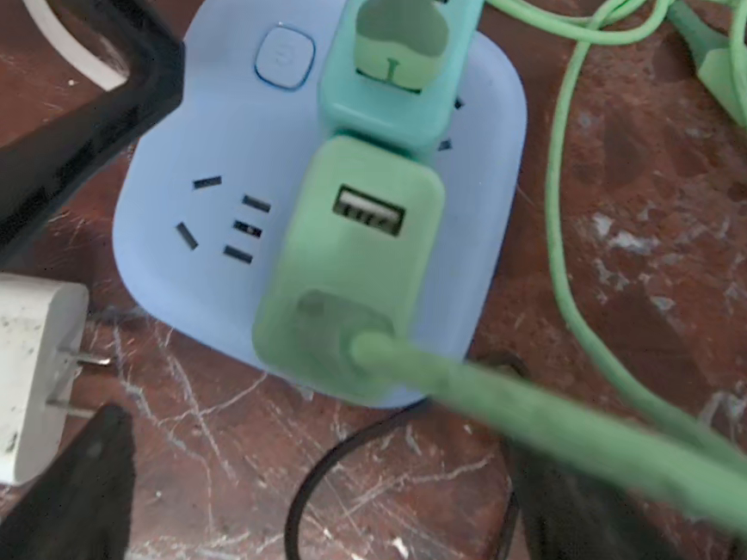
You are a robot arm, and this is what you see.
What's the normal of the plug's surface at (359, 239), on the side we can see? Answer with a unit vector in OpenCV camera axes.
x=0.05, y=0.02, z=-1.00
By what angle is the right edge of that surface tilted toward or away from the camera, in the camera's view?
Away by 2 deg
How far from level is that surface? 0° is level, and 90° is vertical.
0 deg
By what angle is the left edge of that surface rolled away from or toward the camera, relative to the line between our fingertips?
Away by 3 deg
